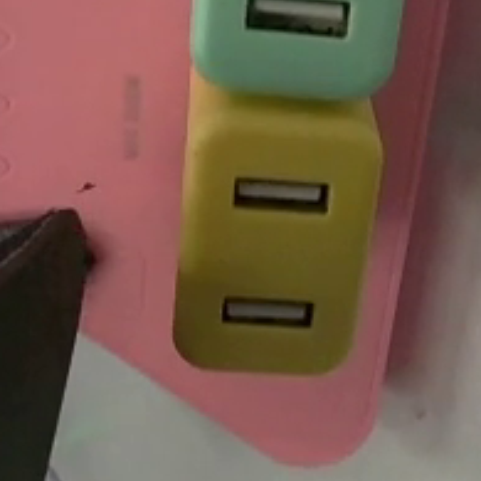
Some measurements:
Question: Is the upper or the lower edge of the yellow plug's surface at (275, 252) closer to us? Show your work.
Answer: Normal (right, down, forward): [-0.03, 0.48, -0.88]
Result: the upper edge

